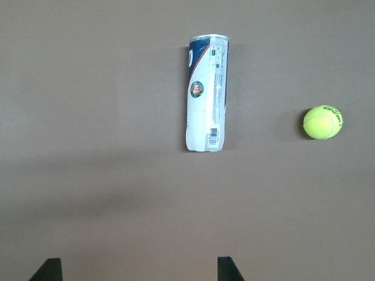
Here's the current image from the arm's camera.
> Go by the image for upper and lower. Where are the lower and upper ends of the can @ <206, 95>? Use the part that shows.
<203, 151> and <209, 34>
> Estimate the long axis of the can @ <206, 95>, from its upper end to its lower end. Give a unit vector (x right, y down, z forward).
[-0.04, 1.00, 0.08]
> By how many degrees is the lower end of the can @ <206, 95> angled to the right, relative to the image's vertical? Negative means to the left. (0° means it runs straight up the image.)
-3
